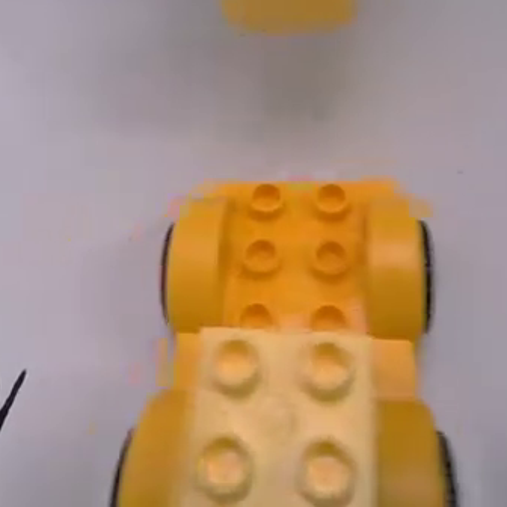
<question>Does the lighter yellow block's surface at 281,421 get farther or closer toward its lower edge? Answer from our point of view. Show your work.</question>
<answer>Normal (right, down, forward): [-0.10, -0.50, -0.86]
Result: Closer.</answer>
